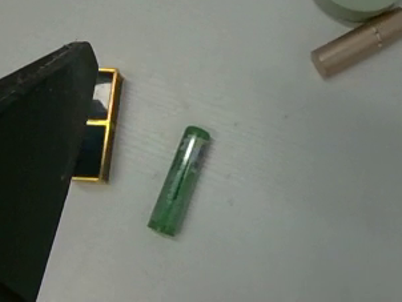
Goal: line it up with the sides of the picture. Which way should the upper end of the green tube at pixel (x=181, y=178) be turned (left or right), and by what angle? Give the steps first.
Ends: upper (x=199, y=127); lower (x=162, y=233)
Result: Turn it 19° left.
